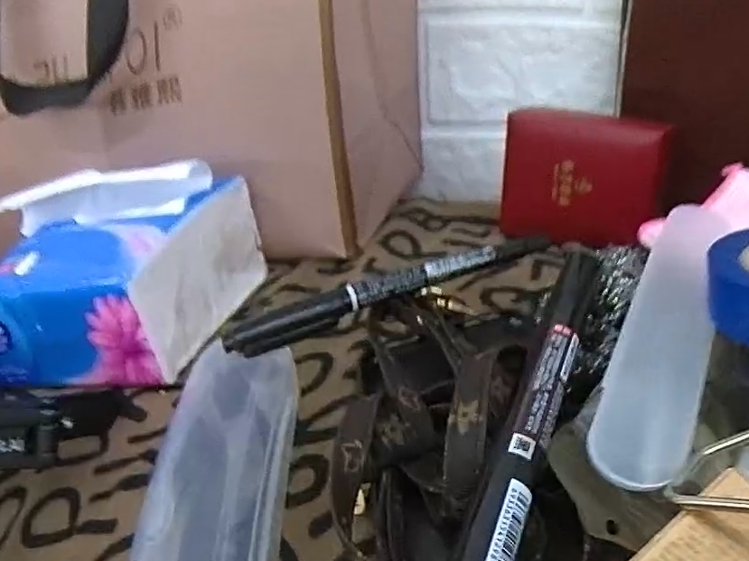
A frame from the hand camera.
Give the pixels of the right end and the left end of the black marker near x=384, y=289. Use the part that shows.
x=548, y=239 and x=225, y=350

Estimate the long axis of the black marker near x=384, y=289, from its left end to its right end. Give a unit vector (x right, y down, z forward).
x=0.91, y=-0.28, z=0.31

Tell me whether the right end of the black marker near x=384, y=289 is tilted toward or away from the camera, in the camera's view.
Away from the camera

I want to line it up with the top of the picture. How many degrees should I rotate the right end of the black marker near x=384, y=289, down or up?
Turn it 19 degrees down

